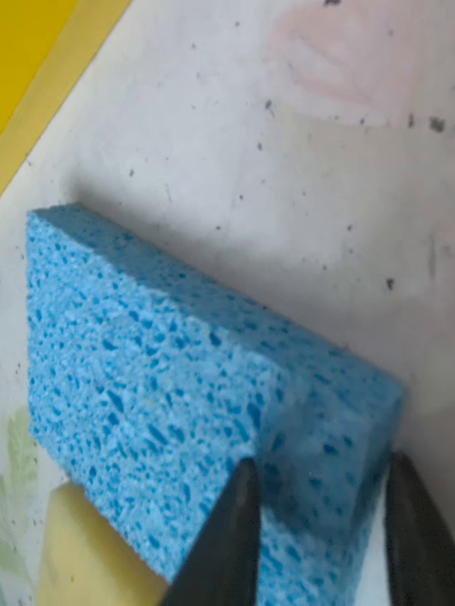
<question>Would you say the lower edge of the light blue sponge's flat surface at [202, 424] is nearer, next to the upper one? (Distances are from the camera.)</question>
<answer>Nope.</answer>
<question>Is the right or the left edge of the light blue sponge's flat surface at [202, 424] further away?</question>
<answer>Left.</answer>
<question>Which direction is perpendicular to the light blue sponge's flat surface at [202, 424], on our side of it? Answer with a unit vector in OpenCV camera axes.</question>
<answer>x=-0.70, y=0.23, z=-0.68</answer>
